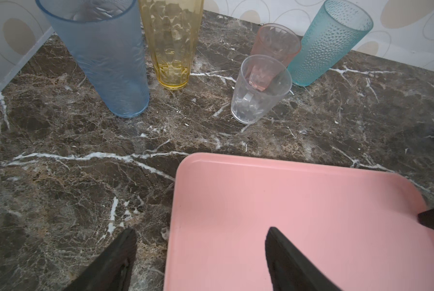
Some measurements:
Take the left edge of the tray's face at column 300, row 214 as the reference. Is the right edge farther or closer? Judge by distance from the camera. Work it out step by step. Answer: Normal (right, down, forward): [0.21, -0.42, -0.88]
Result: farther
